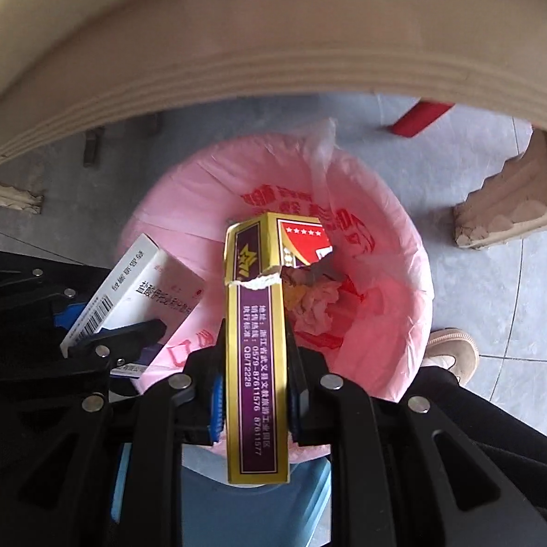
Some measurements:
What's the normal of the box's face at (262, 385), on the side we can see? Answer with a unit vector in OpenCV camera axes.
(0.06, -0.37, -0.93)
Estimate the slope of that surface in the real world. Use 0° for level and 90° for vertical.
27°
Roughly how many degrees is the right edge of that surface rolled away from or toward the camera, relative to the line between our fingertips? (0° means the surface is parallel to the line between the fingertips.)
0°
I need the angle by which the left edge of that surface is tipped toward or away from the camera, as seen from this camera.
1° toward
